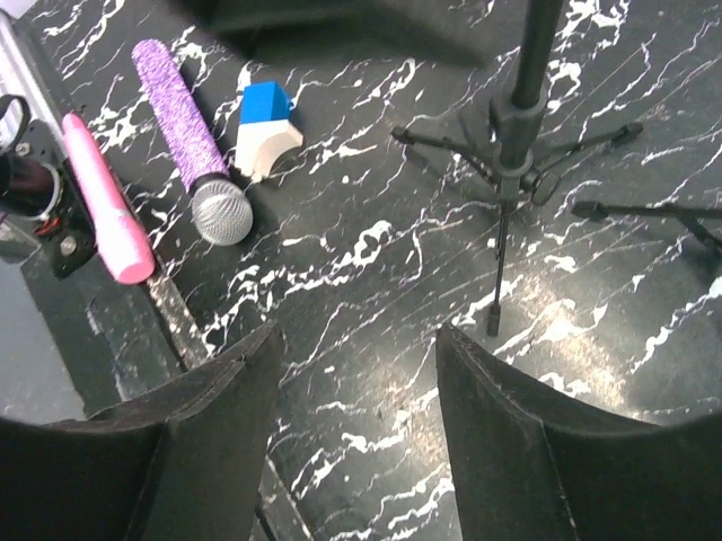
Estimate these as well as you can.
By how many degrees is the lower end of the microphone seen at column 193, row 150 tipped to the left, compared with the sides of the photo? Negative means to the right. -24
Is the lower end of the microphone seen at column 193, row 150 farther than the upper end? no
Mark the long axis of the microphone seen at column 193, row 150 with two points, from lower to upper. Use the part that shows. column 235, row 243 and column 143, row 40
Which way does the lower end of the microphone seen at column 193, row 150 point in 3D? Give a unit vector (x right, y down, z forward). (0.46, 0.82, -0.35)
